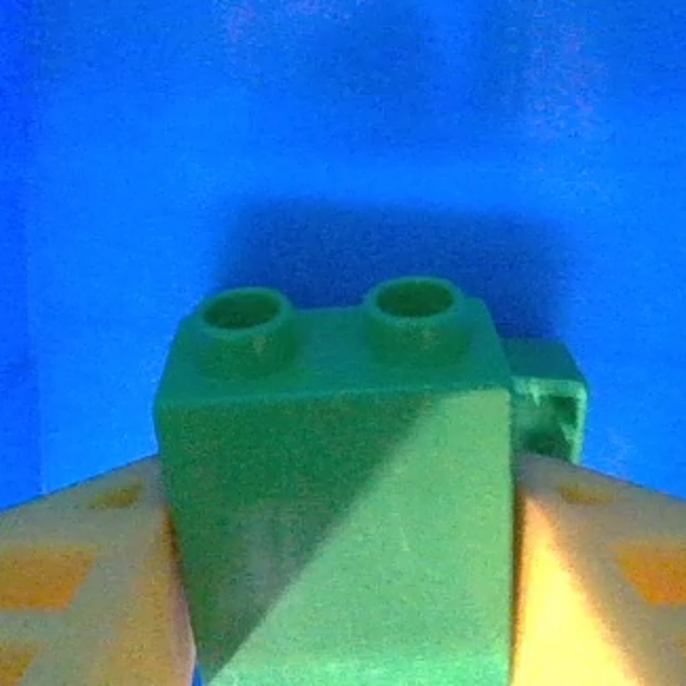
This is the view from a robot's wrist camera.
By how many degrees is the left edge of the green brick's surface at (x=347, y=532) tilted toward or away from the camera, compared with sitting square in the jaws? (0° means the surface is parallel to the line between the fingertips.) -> 0 deg.
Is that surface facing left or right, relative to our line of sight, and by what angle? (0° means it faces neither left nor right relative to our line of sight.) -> 1 deg right.
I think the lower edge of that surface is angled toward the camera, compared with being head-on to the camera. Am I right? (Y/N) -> N
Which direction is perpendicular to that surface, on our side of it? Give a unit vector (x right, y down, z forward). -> x=0.01, y=0.44, z=-0.90
